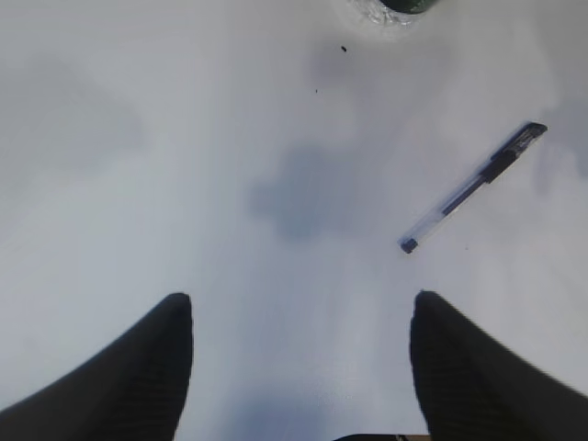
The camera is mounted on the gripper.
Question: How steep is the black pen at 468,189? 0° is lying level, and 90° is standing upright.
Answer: 4°

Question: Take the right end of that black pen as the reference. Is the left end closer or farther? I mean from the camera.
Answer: closer

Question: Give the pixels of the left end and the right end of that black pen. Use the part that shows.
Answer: 401,247 and 543,123

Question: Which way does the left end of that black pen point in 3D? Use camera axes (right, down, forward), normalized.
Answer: [-0.76, 0.63, -0.15]

